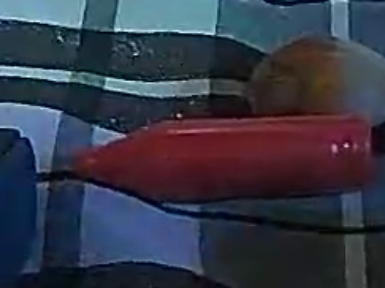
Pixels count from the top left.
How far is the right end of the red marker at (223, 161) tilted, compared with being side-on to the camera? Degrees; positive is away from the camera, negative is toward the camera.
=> 3
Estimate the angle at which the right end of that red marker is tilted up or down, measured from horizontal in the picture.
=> up by 3°
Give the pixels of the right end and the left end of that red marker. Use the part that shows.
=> (374, 150) and (72, 168)
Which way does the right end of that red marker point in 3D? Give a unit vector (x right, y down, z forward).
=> [1.00, -0.06, 0.03]
